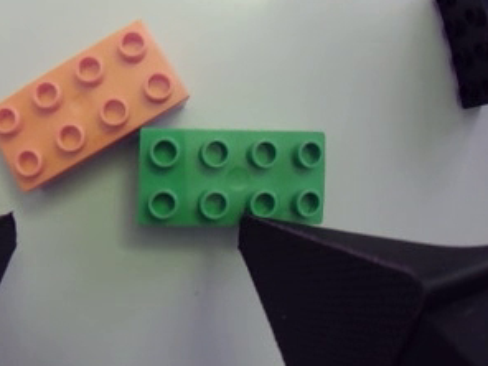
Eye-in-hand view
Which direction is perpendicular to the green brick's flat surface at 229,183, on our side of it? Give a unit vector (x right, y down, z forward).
x=0.24, y=0.08, z=-0.97
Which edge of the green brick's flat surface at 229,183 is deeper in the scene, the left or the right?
the right edge
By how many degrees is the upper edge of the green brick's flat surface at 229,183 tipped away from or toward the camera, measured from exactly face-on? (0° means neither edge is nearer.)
toward the camera by 5 degrees
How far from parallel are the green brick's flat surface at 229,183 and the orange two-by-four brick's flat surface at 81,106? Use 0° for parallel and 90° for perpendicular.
2 degrees
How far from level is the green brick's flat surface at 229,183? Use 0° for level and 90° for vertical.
1 degree
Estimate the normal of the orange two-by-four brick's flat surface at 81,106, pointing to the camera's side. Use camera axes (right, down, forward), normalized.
x=0.24, y=0.05, z=-0.97
